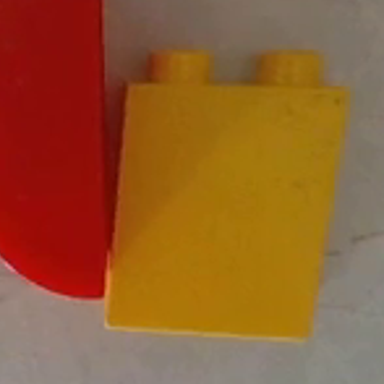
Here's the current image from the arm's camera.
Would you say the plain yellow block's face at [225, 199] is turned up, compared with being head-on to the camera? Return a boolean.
False
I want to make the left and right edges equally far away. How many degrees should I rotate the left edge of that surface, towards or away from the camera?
Turn it away from the camera by 7 degrees.
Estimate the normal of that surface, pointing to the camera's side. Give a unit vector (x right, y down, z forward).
x=0.09, y=0.14, z=-0.99
